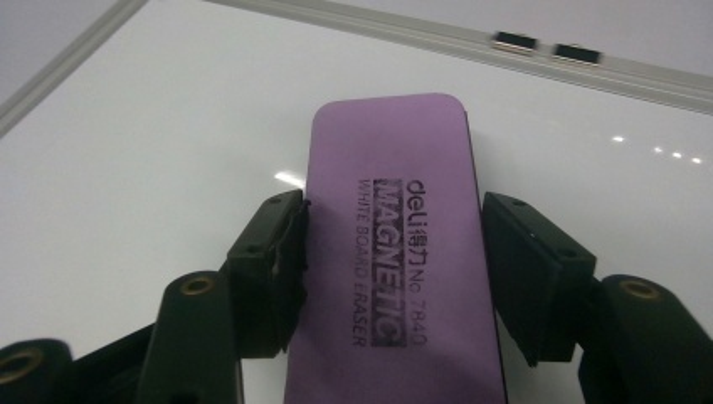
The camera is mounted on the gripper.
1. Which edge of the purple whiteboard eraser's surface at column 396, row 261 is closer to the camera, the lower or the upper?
The lower edge
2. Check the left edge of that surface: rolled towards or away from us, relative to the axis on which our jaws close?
Away
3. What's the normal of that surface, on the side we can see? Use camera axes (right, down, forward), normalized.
(-0.14, -0.40, -0.91)
